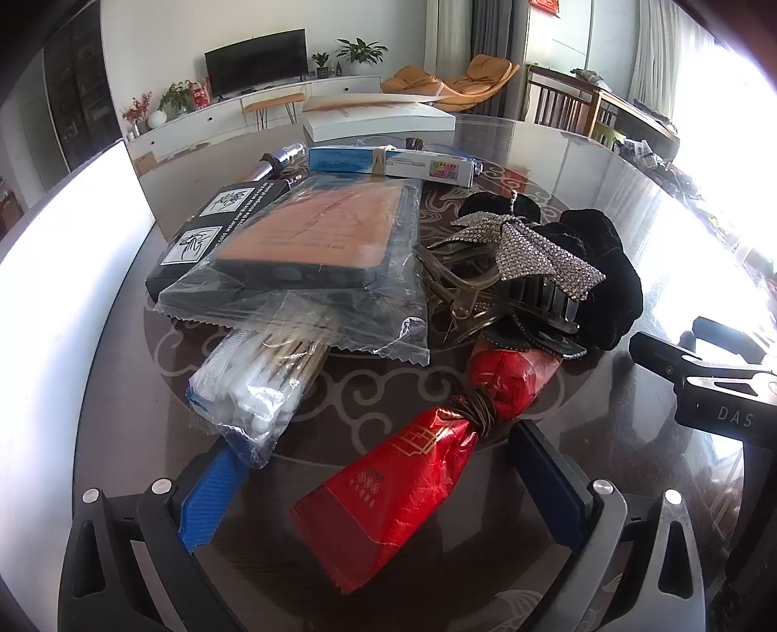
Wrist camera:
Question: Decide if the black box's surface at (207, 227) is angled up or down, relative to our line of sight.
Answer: Up

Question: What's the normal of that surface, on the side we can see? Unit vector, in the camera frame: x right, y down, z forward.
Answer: [0.00, -0.63, -0.78]

